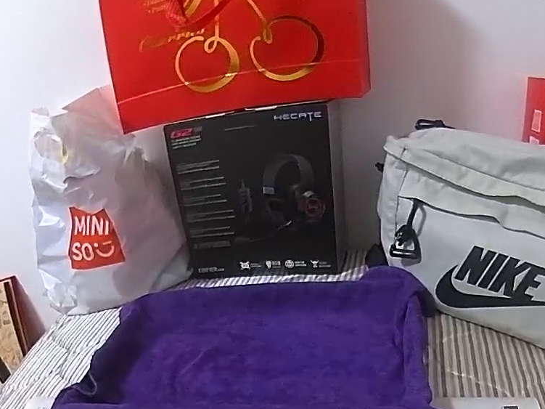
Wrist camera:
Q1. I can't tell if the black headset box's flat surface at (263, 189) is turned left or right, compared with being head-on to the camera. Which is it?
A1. Left.

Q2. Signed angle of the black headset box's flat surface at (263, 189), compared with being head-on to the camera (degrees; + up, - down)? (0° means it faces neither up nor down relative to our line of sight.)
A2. -18

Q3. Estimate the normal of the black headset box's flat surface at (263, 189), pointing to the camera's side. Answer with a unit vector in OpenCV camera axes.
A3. x=-0.24, y=0.33, z=-0.91

